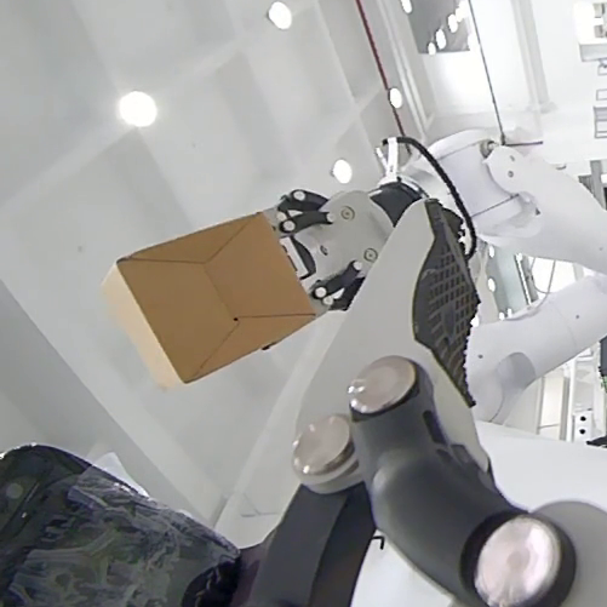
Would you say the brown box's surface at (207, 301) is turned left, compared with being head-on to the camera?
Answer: No
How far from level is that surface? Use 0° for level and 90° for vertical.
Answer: 45°
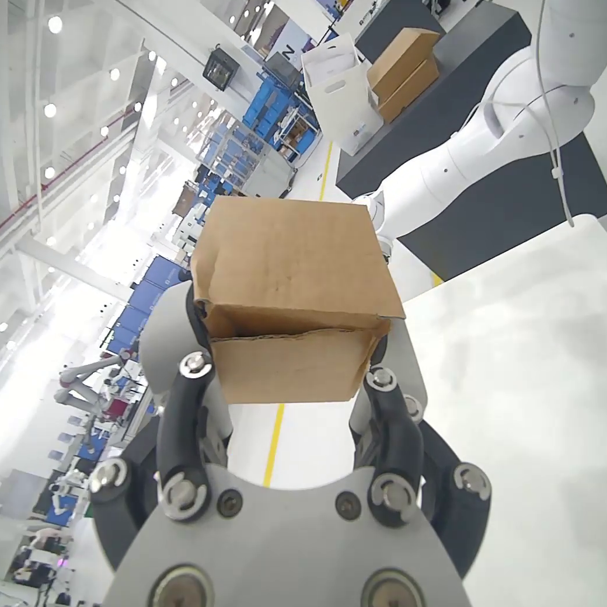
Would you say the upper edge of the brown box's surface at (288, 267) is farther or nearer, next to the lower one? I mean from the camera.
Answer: Farther
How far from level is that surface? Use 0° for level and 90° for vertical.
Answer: 58°
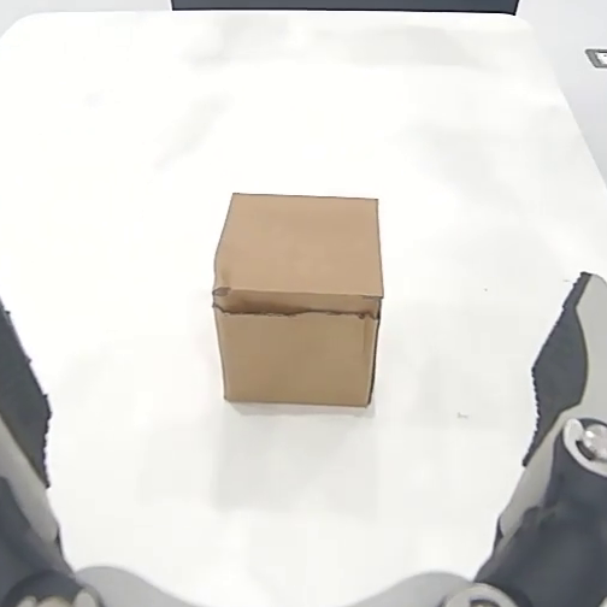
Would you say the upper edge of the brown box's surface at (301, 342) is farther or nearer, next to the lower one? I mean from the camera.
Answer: Nearer
